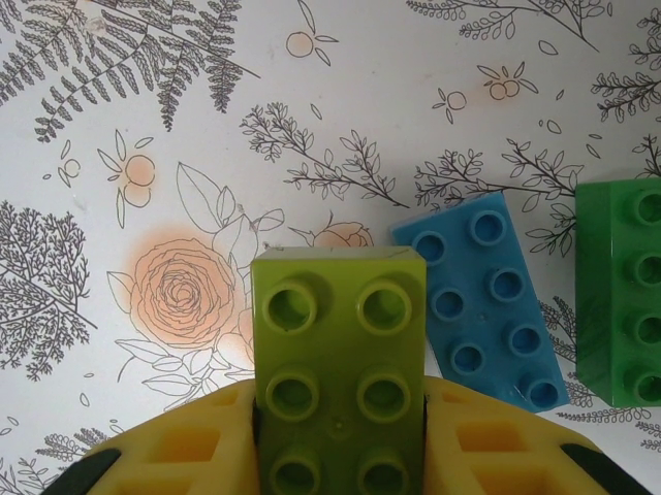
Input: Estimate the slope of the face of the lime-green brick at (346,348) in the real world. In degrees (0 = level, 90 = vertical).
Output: 2 degrees
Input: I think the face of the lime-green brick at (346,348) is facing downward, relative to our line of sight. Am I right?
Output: yes
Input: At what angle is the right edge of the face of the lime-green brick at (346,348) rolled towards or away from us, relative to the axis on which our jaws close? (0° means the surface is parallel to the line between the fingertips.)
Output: 2 degrees towards
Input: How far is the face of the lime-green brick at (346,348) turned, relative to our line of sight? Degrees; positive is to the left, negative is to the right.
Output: 1
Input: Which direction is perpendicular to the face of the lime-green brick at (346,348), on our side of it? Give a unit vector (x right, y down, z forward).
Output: (-0.05, 0.11, -0.99)
